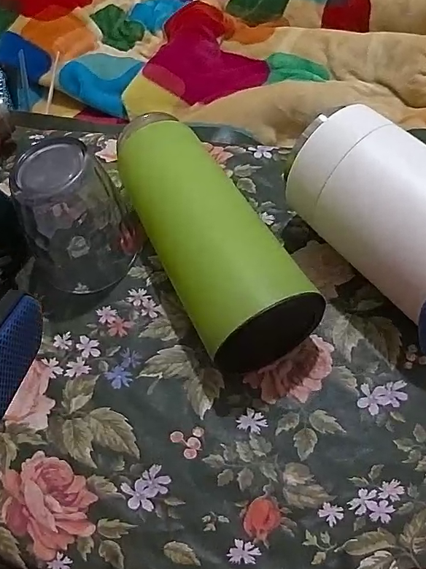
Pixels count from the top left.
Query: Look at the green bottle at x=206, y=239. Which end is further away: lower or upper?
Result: Upper.
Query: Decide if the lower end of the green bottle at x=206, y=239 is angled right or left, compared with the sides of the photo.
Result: Right.
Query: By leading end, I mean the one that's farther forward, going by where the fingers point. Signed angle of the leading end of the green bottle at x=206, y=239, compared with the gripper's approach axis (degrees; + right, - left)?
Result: -29
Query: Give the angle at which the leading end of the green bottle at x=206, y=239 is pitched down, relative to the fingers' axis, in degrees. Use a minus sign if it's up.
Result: -28
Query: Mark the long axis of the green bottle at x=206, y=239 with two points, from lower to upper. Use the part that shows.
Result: x=278, y=359 and x=137, y=118
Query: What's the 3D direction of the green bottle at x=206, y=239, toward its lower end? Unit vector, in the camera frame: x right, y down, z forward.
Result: x=0.42, y=0.76, z=-0.51
